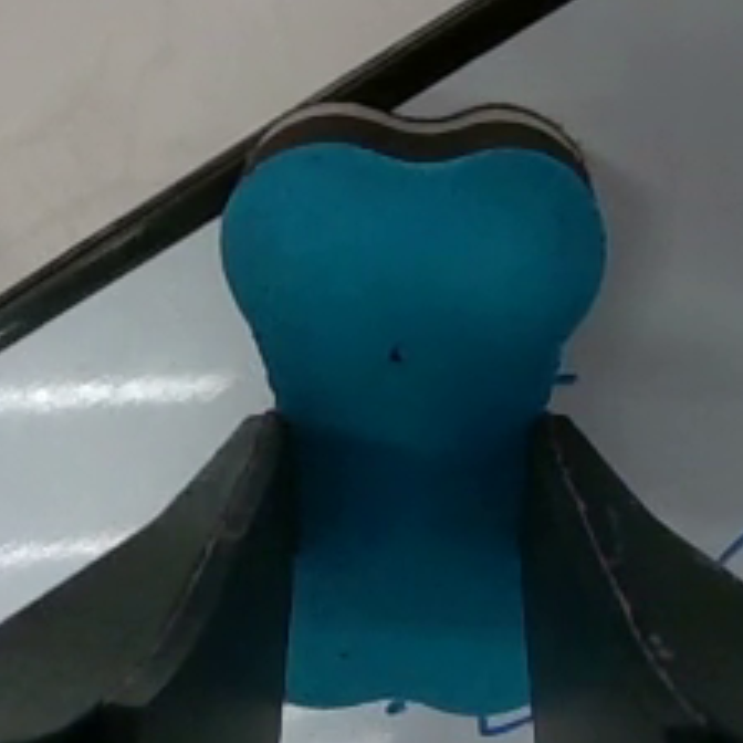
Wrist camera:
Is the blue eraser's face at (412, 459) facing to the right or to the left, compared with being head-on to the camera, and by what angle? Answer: 0 degrees
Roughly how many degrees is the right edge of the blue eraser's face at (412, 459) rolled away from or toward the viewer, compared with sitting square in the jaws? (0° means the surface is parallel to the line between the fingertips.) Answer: 0 degrees
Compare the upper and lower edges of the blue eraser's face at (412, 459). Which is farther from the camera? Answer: The lower edge
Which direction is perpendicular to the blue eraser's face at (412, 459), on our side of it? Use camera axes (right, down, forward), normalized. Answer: (-0.03, 0.48, -0.87)
